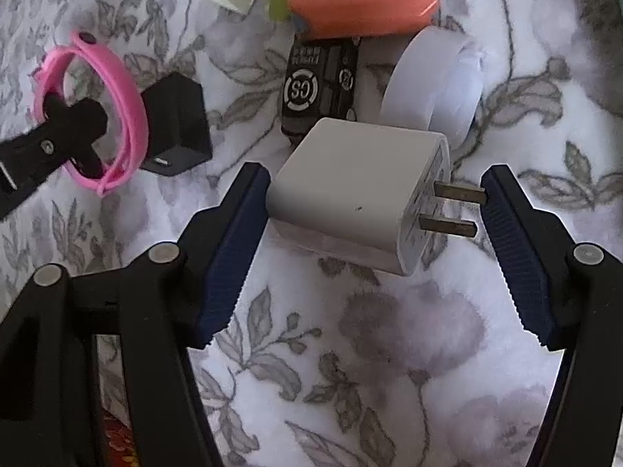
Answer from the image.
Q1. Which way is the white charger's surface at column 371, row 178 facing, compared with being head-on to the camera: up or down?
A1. up

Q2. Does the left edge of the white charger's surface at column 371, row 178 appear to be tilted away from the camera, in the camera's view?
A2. yes

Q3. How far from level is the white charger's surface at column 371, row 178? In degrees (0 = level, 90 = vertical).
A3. 40 degrees

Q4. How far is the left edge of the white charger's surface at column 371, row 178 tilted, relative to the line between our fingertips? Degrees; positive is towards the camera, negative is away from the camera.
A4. -10

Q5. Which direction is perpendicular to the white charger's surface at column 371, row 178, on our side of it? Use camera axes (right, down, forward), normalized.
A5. [-0.25, -0.60, -0.76]

